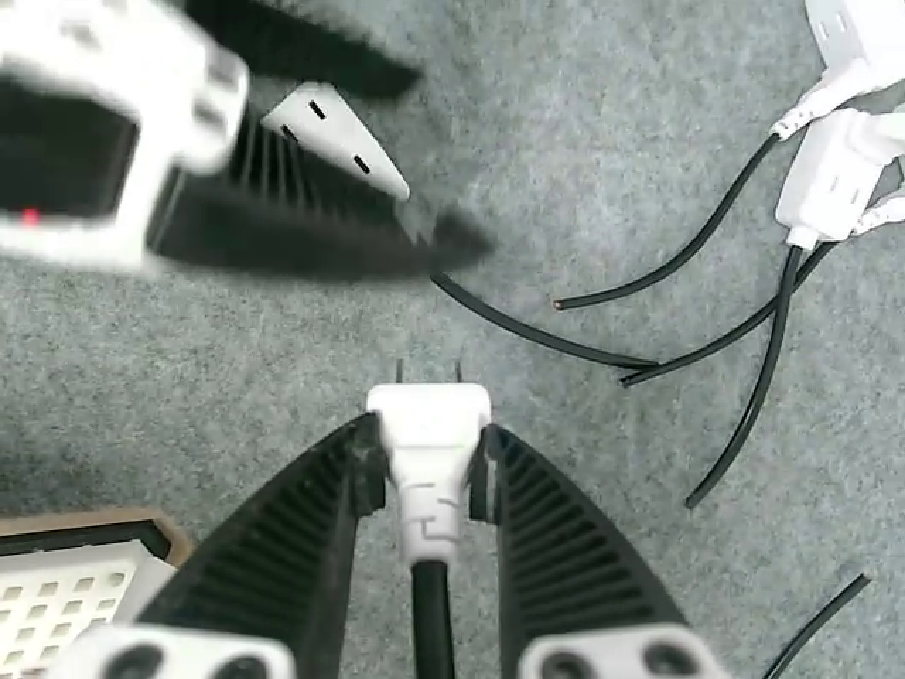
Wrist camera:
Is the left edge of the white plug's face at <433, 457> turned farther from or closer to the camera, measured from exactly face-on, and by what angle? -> farther by 6 degrees
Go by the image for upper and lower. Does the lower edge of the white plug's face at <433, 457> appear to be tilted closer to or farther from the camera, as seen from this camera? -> closer
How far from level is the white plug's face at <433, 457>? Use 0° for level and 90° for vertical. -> 46 degrees
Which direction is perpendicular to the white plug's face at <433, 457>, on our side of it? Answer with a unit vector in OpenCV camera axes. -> [-0.08, -0.53, -0.85]
